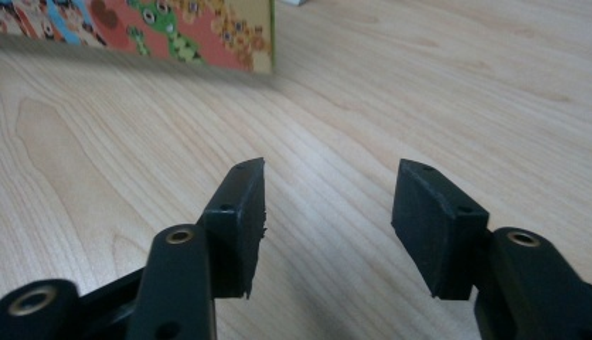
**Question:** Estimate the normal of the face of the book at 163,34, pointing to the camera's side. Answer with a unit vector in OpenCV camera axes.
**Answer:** [-0.21, 0.61, -0.76]

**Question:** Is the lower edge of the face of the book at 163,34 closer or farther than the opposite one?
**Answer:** Farther

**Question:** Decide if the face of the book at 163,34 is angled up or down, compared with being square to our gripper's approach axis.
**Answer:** Down

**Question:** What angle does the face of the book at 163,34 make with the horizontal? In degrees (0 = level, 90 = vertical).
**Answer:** 76 degrees

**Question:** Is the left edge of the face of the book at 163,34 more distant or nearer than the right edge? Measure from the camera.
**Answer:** More distant

